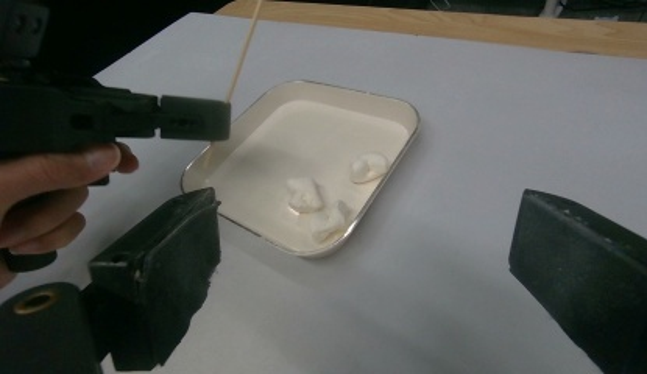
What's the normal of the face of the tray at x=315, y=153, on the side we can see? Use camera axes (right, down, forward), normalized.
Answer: (-0.22, -0.63, -0.74)
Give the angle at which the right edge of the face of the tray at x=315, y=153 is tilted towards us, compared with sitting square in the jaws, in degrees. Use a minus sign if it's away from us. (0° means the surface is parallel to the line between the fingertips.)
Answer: 13
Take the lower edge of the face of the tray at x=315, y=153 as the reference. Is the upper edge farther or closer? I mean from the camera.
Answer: Farther
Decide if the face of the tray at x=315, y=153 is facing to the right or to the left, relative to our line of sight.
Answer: To the left
